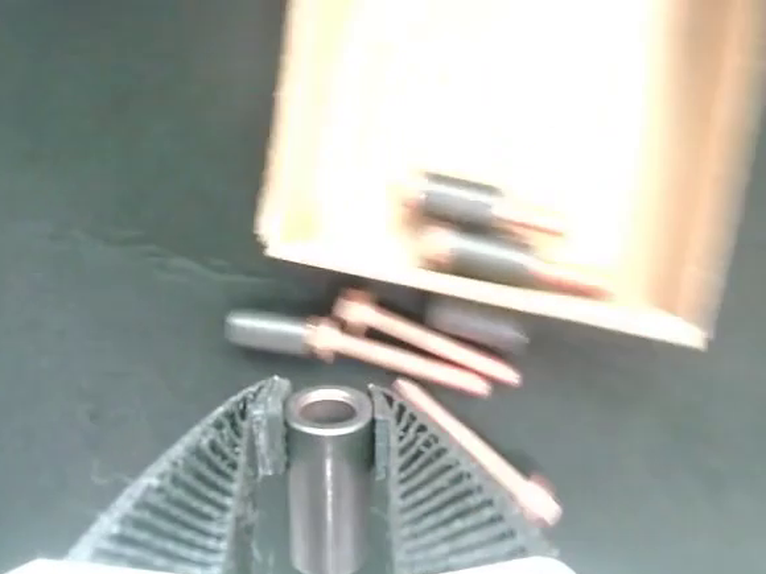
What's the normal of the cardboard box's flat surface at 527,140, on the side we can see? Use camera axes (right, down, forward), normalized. (-0.13, 0.03, -0.99)
